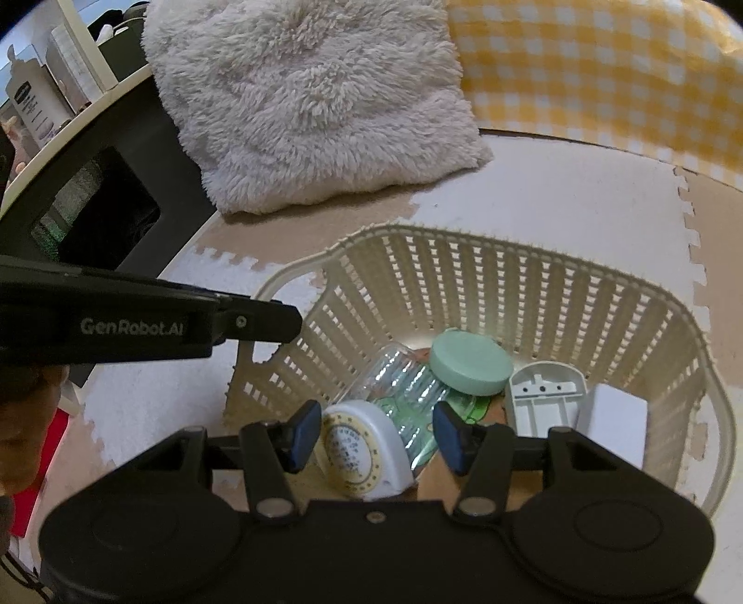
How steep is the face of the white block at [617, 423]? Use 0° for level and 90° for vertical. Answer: 9 degrees
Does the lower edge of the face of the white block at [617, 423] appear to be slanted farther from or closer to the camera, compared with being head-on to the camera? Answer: closer
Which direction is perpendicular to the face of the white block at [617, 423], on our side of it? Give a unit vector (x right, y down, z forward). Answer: x=-0.19, y=-0.69, z=-0.70
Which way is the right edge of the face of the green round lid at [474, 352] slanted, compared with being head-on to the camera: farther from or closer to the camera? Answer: farther
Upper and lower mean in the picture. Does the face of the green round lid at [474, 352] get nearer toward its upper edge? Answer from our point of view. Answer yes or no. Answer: no
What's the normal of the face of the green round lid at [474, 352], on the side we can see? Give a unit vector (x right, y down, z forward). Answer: x=0.11, y=-0.86, z=-0.50
